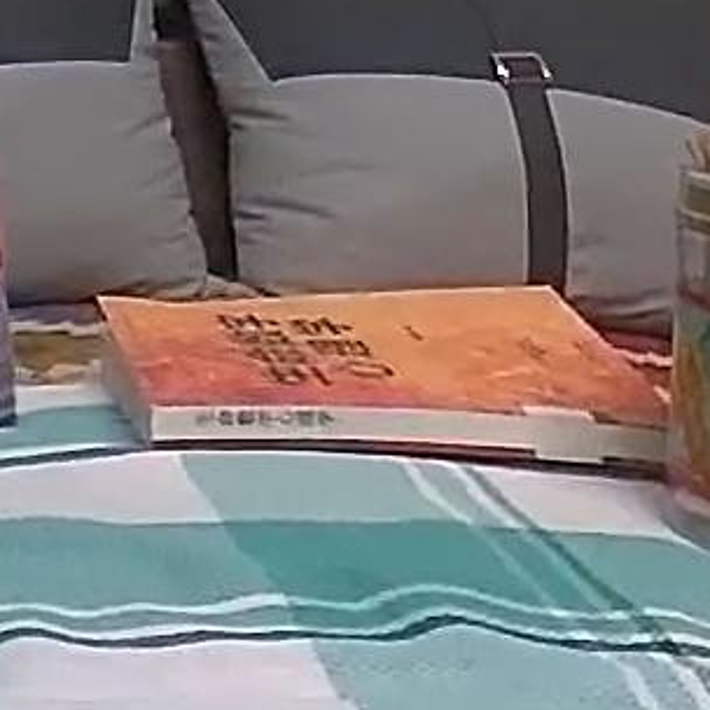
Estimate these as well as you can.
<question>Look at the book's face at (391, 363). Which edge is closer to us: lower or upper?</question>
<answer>Lower</answer>
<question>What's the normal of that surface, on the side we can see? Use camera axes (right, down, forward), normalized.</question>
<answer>[0.04, -0.94, -0.34]</answer>
